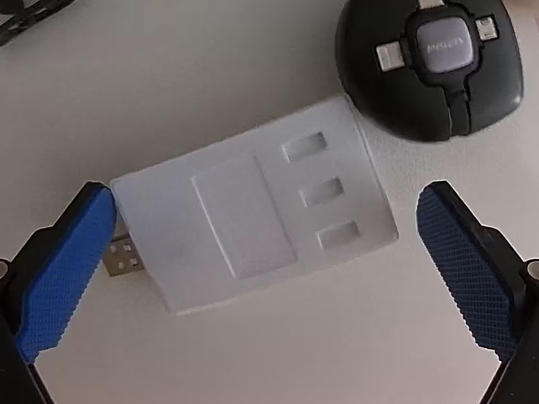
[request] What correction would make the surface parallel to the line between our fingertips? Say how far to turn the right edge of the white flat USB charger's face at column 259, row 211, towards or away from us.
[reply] Turn it 2 deg away from us
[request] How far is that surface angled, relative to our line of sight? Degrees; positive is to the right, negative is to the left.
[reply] -3
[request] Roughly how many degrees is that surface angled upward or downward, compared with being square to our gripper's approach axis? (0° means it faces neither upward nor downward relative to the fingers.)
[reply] 15 deg up
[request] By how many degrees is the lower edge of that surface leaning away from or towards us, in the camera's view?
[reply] 20 deg away
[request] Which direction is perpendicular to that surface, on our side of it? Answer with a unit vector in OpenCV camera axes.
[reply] x=-0.02, y=0.31, z=-0.95
